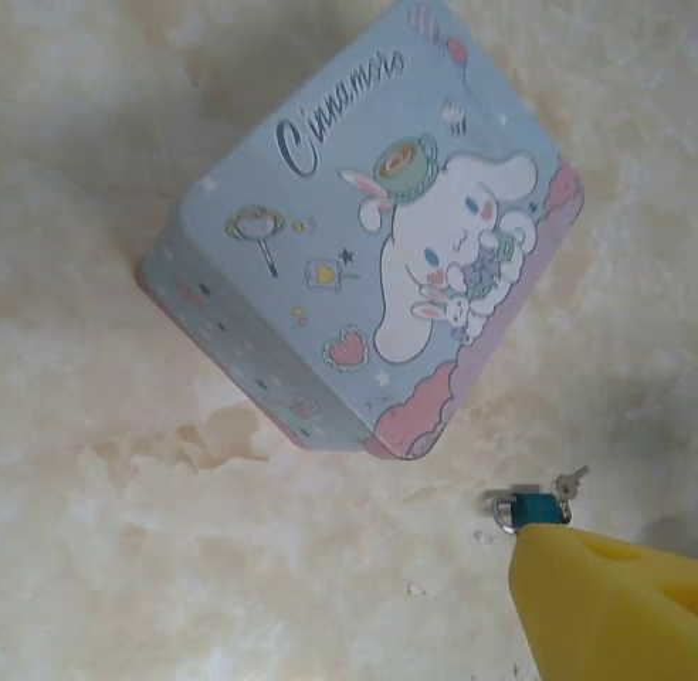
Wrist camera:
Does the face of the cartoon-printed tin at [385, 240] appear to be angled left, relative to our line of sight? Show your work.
Normal (right, down, forward): x=0.55, y=-0.16, z=-0.82
Result: No.
